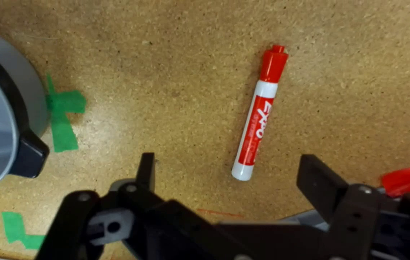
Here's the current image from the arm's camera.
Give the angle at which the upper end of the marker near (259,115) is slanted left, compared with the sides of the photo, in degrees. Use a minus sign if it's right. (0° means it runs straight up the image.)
-17

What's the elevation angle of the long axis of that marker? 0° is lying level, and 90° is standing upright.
2 deg

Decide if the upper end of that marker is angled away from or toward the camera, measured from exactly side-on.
toward

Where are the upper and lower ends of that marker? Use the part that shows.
(280,45) and (239,179)

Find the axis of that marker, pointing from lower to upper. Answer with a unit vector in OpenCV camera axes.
x=0.21, y=-0.91, z=-0.36

